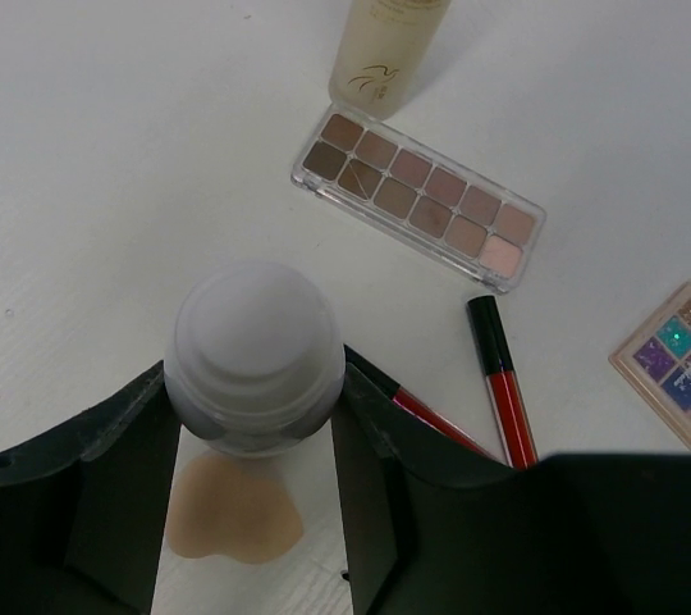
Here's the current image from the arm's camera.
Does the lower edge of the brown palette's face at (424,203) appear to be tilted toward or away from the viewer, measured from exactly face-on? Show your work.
Normal (right, down, forward): [0.23, -0.26, -0.94]
Result: toward the viewer
